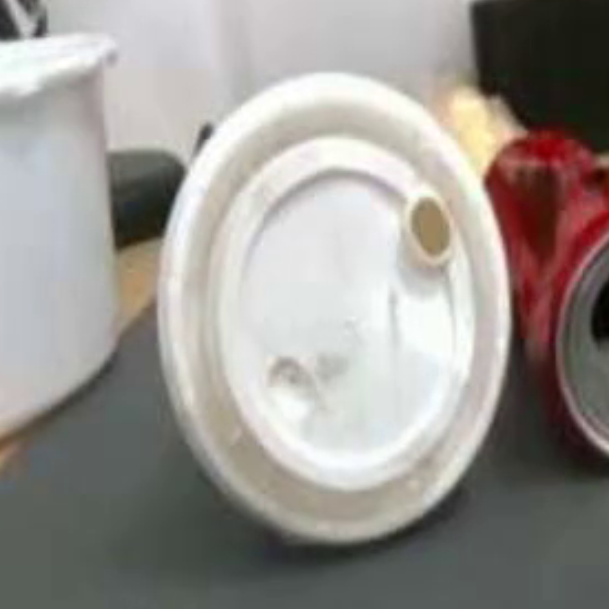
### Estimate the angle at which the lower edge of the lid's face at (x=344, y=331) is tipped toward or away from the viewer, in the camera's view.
2° toward the viewer

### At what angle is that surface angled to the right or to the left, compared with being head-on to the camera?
5° to the right

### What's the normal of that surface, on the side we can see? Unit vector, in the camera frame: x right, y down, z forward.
[0.06, -0.05, -1.00]

